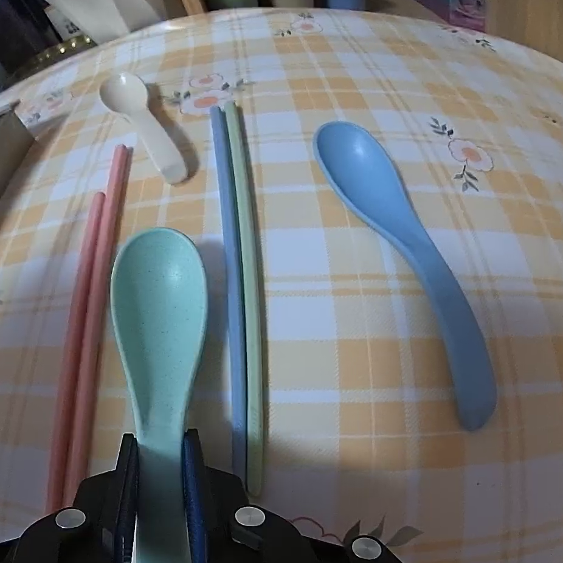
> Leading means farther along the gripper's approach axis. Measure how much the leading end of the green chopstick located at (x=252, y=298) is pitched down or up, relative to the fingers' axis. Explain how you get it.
Ends: upper (x=231, y=101); lower (x=254, y=497)
Axis, lower to upper (right, down, forward): x=-0.08, y=-0.83, z=0.56
Fingers: x=-0.32, y=-0.06, z=0.95
Result: Up by 53°
